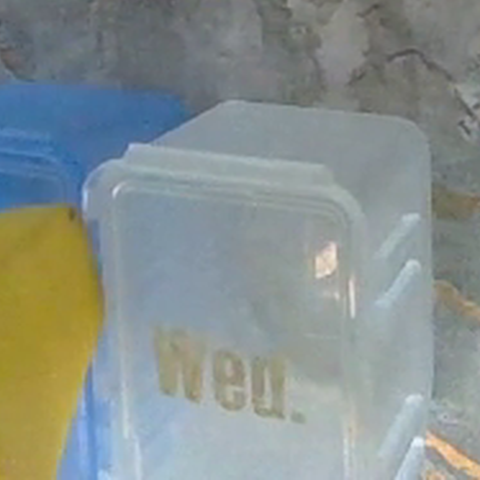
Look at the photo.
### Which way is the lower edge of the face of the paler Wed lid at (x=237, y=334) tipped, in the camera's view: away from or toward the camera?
Away.

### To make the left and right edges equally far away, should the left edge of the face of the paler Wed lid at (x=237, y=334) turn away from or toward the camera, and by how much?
Turn it 24 deg toward the camera.

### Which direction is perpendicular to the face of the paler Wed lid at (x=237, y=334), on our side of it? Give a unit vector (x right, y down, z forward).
(-0.36, 0.44, -0.82)

